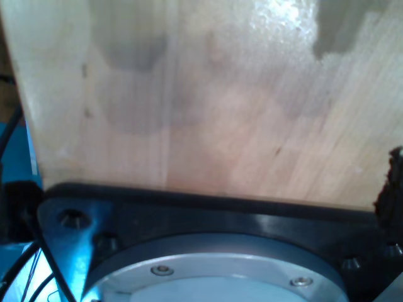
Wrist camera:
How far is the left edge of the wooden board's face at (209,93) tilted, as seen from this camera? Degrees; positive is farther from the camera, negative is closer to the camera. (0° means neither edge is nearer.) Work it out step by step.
Normal (right, down, forward): [-0.01, 0.69, -0.72]
Result: 0

